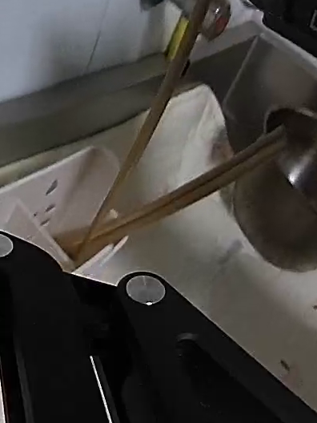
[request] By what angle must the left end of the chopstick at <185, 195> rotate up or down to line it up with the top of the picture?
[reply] turn it 28° up
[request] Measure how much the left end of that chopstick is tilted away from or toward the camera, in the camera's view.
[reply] 13° away
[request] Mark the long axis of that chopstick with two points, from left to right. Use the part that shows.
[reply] <78, 247> and <286, 135>
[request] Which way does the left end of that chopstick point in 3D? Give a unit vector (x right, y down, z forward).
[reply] (-0.88, 0.40, 0.27)
